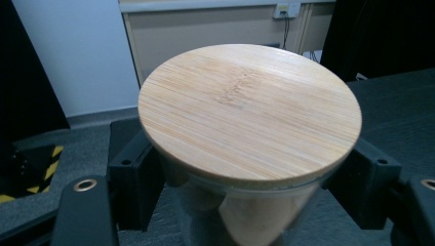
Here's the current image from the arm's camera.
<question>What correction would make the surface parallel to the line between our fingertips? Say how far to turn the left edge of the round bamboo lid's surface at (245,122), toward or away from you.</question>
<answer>0°</answer>
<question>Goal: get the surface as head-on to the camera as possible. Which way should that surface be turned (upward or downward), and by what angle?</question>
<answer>turn it 45° down</answer>
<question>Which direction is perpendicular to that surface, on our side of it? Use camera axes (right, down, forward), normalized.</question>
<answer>[0.01, -0.70, -0.71]</answer>
